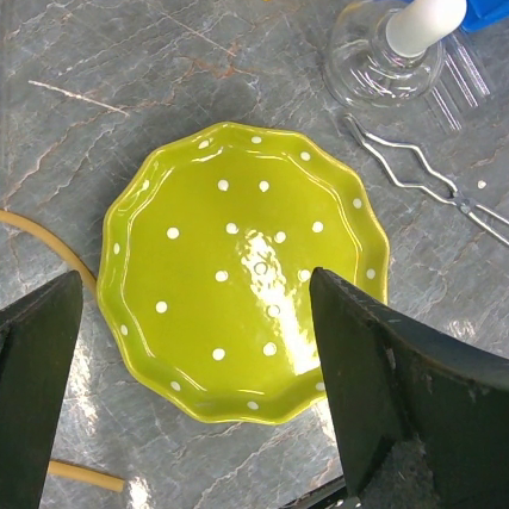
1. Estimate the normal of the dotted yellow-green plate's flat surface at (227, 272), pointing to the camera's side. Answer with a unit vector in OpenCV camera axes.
(0.28, -0.01, -0.96)
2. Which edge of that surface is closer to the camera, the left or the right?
the left edge
